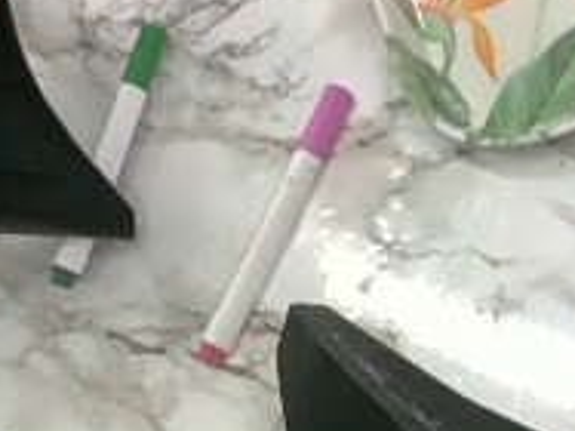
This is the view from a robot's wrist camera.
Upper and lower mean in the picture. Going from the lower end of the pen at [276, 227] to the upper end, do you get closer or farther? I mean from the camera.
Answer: Farther
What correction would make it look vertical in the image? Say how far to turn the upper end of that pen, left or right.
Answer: Turn it 26 degrees left
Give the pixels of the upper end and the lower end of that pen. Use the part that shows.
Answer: [344, 87] and [209, 365]
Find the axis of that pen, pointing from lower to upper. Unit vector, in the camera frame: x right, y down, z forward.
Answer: (0.42, -0.88, 0.19)
